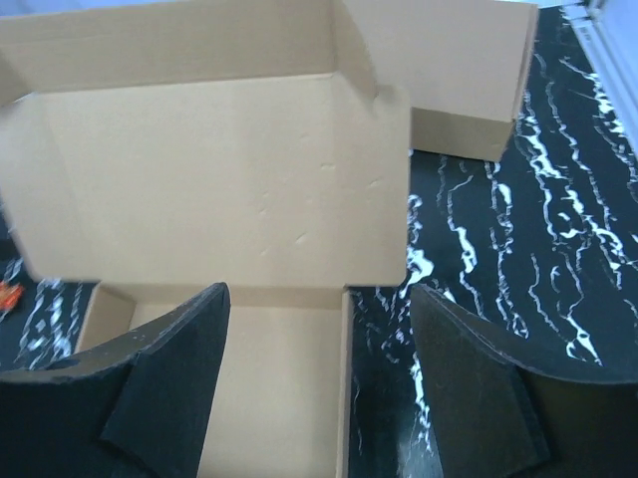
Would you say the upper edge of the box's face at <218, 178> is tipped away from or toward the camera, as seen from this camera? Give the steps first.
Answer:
Normal (right, down, forward): x=-0.16, y=0.42, z=-0.90
Result: Toward.
